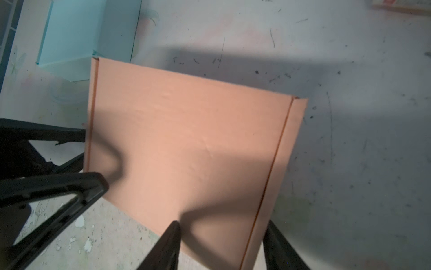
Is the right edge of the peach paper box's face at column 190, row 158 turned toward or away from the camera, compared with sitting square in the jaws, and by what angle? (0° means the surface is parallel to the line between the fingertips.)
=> toward the camera by 22°
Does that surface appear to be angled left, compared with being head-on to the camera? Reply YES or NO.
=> YES
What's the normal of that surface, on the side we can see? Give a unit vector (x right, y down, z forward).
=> (-0.39, 0.02, -0.92)
